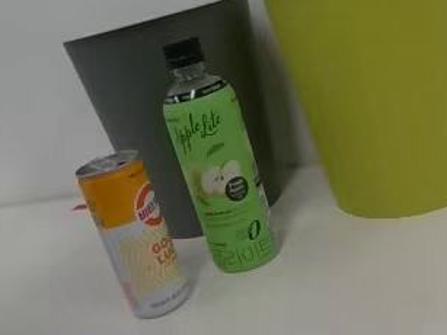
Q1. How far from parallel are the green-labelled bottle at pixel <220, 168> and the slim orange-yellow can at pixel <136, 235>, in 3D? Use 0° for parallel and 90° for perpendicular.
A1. 2 degrees

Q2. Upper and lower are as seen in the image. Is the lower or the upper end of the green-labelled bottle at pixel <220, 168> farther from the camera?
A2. lower

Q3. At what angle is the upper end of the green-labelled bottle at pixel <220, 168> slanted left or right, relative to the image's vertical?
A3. 16 degrees left

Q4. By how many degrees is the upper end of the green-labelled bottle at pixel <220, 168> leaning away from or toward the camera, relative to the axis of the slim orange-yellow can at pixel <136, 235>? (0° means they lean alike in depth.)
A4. 0 degrees

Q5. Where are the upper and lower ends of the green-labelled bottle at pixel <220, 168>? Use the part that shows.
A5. <189, 63> and <250, 270>

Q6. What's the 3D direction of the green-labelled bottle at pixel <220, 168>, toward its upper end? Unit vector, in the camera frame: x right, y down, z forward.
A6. x=-0.26, y=-0.92, z=-0.28

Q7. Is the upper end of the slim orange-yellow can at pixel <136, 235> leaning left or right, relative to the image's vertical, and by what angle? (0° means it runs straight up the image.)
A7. 22 degrees left

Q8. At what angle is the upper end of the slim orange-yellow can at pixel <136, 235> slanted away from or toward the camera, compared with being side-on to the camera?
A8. 20 degrees toward

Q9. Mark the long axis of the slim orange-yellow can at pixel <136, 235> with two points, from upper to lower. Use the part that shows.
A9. <104, 157> and <168, 313>

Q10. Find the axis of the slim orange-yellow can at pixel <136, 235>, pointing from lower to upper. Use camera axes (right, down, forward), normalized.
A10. x=-0.30, y=-0.91, z=-0.28

